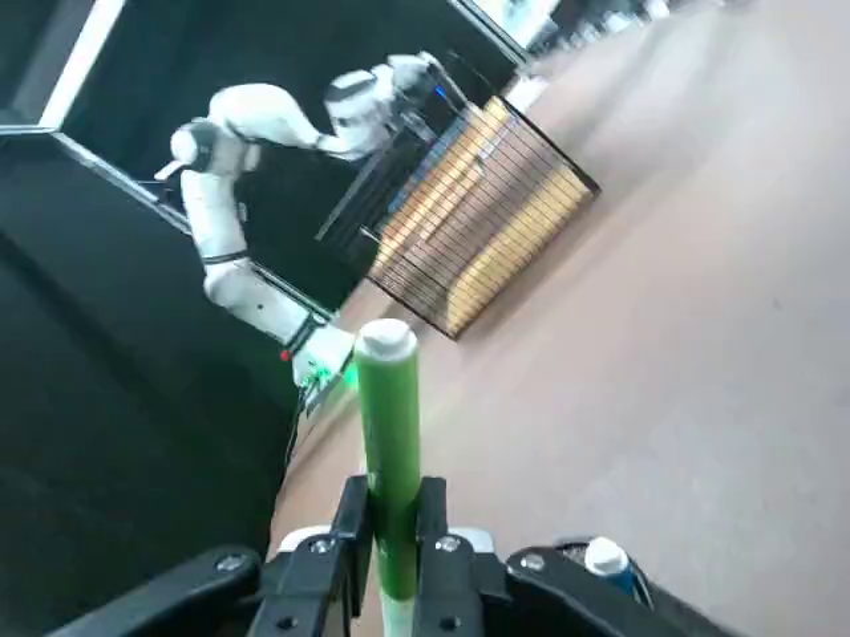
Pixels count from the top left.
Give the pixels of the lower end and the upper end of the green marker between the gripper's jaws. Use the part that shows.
(401, 635) and (383, 319)
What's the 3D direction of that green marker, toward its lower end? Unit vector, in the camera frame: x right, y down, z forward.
(0.02, 0.91, 0.41)
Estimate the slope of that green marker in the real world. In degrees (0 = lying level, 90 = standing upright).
40°
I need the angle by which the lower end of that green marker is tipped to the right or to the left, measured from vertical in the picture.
right by 3°
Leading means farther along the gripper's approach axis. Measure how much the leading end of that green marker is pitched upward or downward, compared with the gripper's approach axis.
down by 72°
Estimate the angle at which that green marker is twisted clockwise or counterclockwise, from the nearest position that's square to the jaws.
0°
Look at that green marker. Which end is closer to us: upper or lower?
upper
